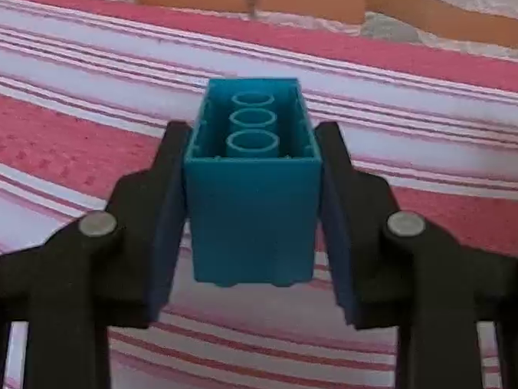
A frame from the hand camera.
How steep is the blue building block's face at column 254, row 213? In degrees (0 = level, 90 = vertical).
77°
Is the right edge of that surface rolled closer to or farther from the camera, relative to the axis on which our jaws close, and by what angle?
closer to the camera by 1°
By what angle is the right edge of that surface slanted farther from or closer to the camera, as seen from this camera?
0°
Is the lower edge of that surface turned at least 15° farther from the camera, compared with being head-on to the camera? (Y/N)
Y
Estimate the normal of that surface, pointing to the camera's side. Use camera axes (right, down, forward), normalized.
x=0.01, y=0.58, z=-0.81
